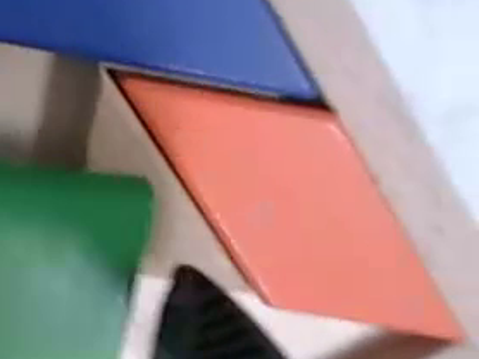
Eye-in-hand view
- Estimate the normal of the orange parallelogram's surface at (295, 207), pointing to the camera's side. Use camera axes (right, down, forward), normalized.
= [0.34, 0.36, -0.87]
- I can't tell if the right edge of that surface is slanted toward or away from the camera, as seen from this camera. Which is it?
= away
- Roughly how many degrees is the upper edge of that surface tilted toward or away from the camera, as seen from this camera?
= 25 degrees toward
